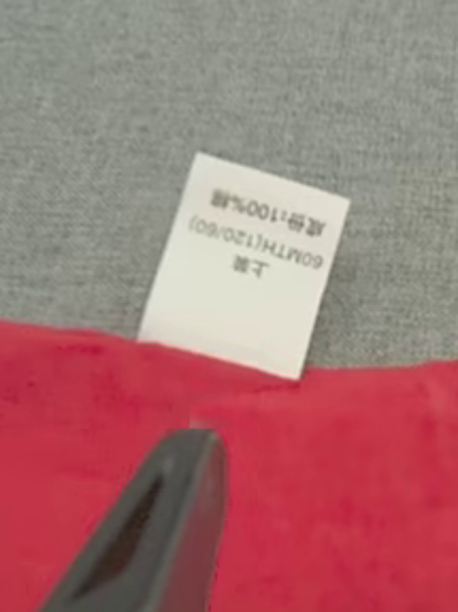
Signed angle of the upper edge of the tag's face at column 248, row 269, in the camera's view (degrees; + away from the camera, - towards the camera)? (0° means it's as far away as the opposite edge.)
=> 12
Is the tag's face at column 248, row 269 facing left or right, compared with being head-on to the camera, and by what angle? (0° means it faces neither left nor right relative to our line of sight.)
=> right by 4°
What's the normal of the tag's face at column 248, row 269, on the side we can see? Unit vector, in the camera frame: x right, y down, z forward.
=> [0.06, -0.17, -0.98]
